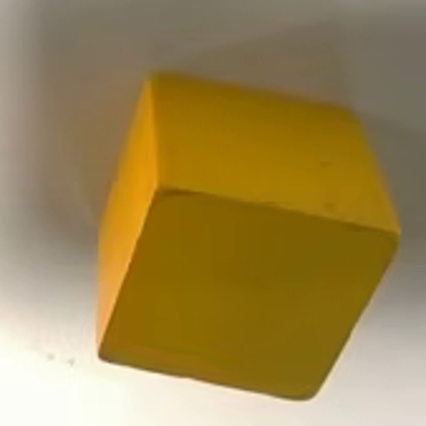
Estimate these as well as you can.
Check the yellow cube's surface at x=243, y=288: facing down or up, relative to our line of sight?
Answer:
Down
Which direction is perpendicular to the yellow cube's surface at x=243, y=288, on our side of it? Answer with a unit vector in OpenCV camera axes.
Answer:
[0.07, 0.56, -0.83]
